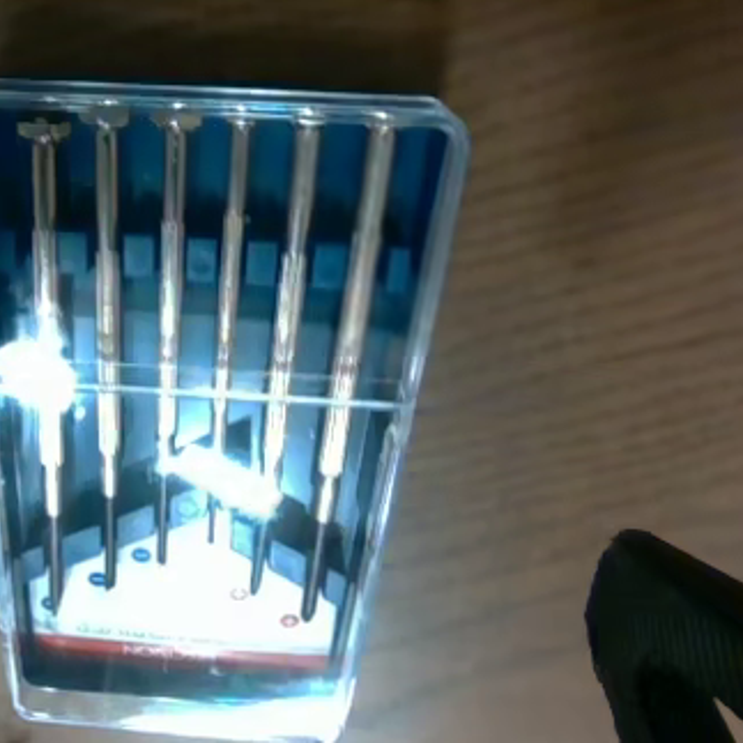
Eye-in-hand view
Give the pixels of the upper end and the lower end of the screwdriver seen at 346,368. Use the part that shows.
385,120 and 305,619

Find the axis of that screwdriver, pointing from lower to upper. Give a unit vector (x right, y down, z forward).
x=0.15, y=-0.85, z=-0.51

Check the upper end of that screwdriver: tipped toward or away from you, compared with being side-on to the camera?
toward me

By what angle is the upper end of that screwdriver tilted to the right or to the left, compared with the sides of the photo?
to the right by 9°

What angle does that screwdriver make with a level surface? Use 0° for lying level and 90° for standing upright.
1°

